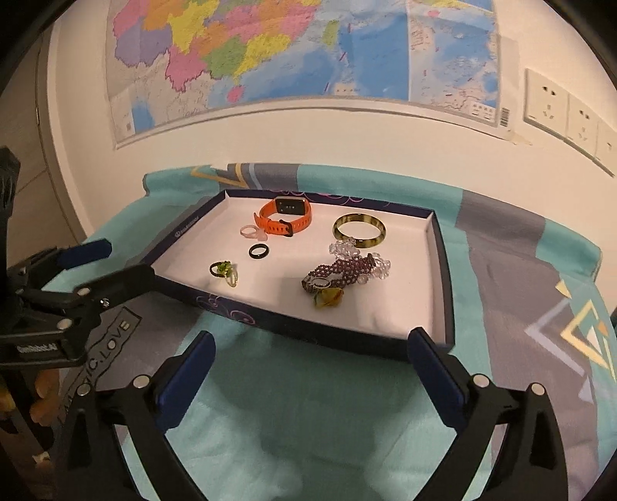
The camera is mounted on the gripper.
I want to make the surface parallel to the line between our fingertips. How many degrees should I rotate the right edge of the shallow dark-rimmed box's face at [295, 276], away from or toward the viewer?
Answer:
turn it 3° away from the viewer
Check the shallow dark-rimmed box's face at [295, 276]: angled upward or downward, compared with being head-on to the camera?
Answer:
up
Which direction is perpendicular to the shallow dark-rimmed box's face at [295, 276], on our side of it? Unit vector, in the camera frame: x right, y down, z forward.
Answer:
x=-0.05, y=-0.77, z=-0.63
